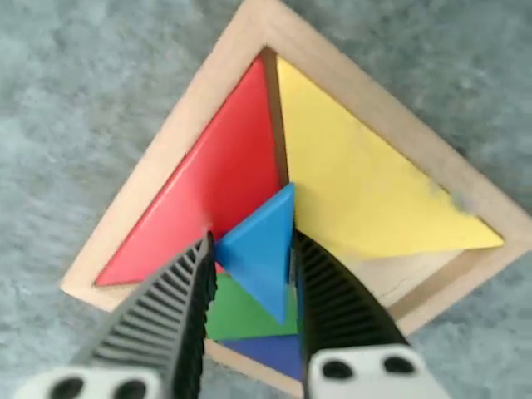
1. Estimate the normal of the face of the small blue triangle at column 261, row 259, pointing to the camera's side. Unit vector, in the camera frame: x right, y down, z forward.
[-0.11, 0.46, -0.88]
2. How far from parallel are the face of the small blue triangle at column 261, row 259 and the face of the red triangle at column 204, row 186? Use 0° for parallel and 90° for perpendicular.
8 deg
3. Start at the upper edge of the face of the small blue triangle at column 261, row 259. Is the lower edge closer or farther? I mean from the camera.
farther
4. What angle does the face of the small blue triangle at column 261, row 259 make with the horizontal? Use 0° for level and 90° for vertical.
8 deg
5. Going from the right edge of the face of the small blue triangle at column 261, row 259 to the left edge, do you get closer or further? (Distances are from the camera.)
further
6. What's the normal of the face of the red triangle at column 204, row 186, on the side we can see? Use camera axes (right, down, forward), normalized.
[0.03, 0.51, -0.86]
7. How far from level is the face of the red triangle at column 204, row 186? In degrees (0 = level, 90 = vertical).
1 deg
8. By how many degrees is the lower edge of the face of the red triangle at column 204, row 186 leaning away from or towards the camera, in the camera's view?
29 deg away from the camera
